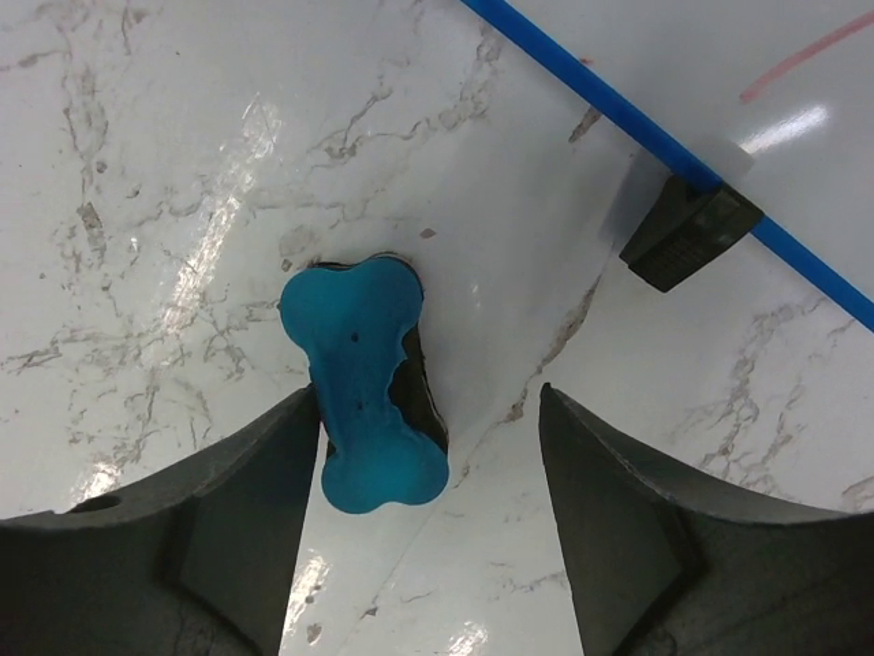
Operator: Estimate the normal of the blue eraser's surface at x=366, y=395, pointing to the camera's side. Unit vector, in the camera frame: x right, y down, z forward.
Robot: [0.12, 0.21, -0.97]
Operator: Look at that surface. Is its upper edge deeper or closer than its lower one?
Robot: Closer
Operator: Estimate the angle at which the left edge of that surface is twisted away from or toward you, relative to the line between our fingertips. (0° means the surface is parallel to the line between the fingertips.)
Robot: 6 deg toward
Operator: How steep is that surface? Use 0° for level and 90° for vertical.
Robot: 5 deg
